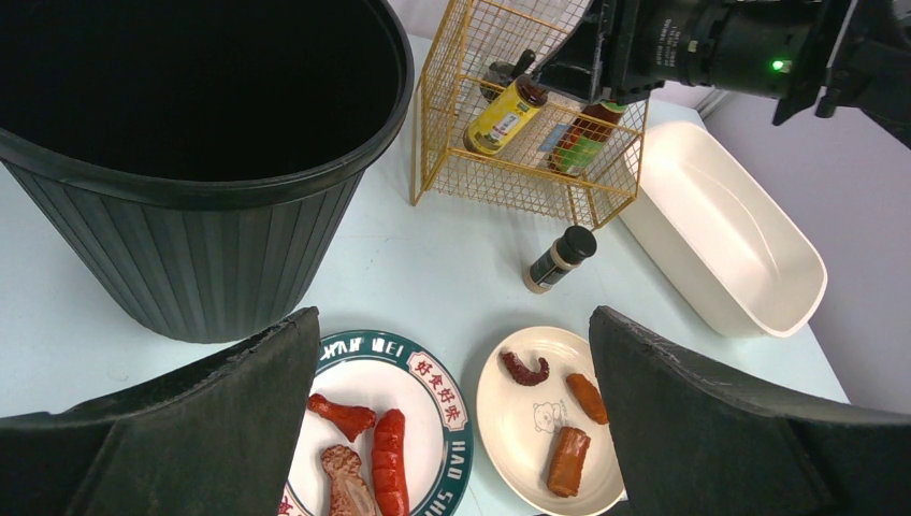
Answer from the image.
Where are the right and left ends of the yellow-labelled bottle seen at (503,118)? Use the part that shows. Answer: (539,83) and (469,151)
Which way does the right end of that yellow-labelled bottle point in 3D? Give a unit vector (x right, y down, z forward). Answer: x=0.52, y=-0.35, z=-0.78
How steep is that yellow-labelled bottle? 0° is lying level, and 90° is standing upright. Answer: 79 degrees.
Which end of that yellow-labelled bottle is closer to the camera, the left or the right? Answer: The right end.
